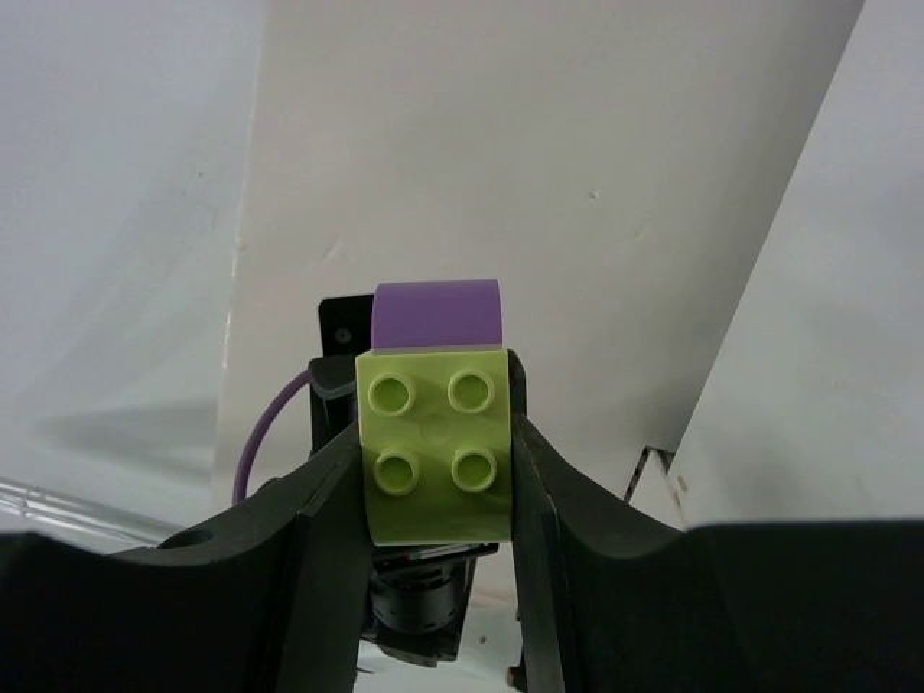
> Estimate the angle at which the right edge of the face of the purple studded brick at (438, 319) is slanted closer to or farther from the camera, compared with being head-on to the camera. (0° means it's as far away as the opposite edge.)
closer by 3°
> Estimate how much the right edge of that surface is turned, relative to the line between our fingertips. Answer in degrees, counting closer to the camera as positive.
-1
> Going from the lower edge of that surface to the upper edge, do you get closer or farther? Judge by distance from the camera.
farther
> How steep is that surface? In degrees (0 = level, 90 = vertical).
84°
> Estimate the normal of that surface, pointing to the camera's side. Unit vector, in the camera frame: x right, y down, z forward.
x=-0.01, y=-0.52, z=-0.85
